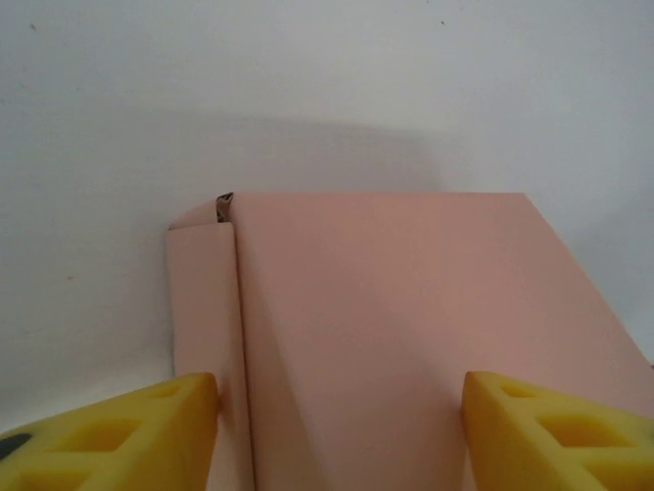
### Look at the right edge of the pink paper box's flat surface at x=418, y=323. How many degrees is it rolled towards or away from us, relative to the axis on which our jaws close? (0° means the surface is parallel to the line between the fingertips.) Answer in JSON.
{"direction": "away", "degrees": 28}

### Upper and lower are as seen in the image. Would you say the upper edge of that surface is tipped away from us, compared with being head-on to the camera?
Yes

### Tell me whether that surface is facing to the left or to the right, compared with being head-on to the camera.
Right

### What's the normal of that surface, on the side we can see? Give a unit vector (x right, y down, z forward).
[0.46, -0.48, -0.75]

